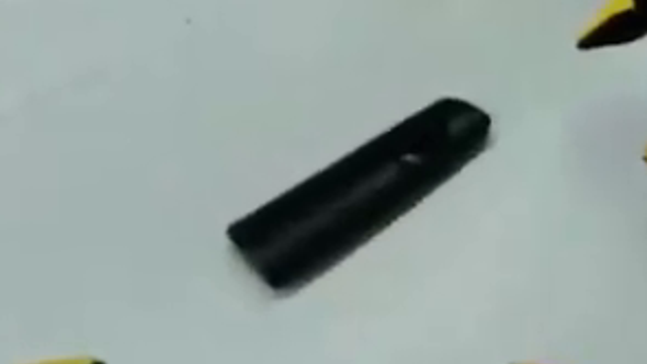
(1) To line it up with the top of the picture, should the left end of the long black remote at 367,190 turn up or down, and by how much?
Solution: Turn it 34° up.
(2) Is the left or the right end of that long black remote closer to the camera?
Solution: Left.
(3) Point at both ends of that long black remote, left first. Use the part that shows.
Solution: 248,266 and 483,109
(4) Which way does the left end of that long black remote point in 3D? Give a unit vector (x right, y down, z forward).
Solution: (-0.77, 0.47, -0.44)
